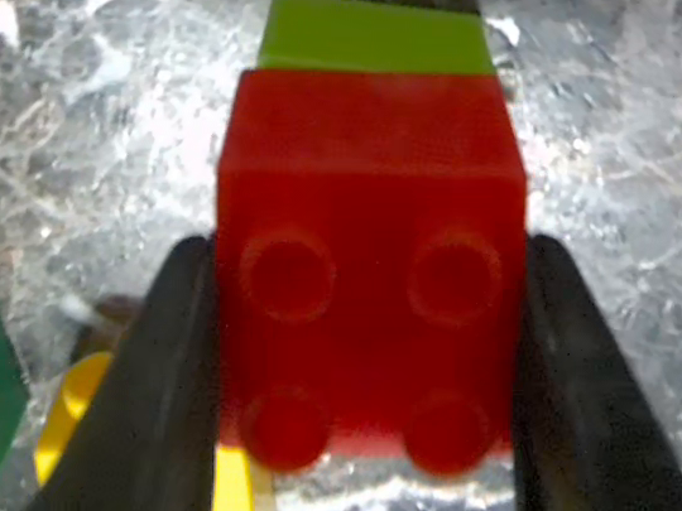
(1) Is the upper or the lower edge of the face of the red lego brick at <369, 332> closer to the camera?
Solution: Upper
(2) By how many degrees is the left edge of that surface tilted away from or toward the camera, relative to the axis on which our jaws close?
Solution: 0 deg
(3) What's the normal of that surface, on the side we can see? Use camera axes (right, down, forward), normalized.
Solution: (-0.03, 0.46, -0.89)
